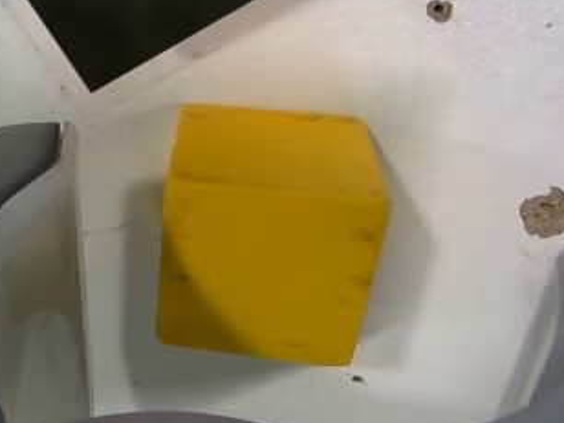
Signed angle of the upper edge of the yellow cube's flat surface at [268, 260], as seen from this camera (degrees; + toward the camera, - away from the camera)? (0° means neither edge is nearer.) 31
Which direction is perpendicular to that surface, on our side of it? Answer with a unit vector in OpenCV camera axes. [0.00, 0.46, -0.89]
